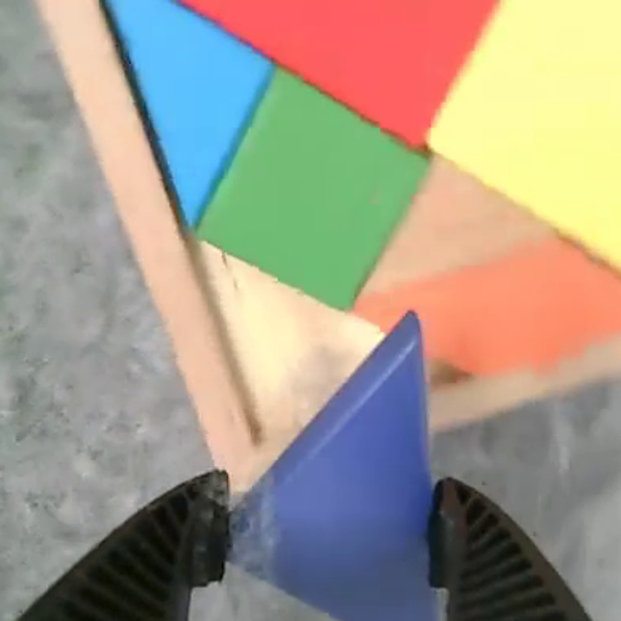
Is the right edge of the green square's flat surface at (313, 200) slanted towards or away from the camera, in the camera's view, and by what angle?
away by 8 deg
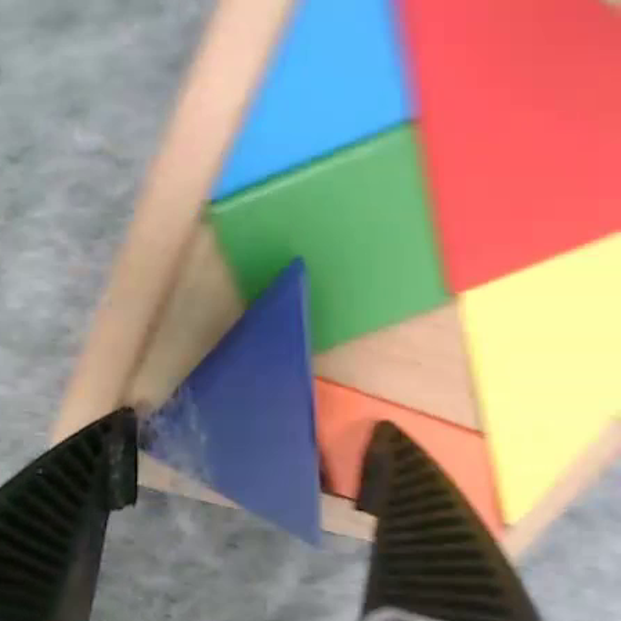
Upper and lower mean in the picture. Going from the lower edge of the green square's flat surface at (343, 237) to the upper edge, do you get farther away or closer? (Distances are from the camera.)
closer
